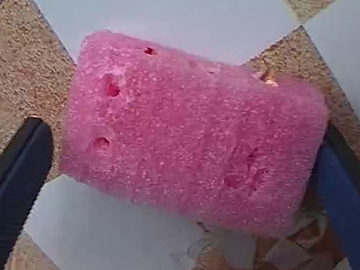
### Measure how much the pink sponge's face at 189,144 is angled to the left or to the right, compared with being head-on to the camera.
6 deg to the left

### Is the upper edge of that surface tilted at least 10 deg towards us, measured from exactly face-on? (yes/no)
Yes

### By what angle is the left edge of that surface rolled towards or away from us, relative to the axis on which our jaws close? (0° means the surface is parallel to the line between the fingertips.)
8 deg away from us

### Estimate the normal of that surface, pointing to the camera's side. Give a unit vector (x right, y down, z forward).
[-0.12, 0.31, -0.94]

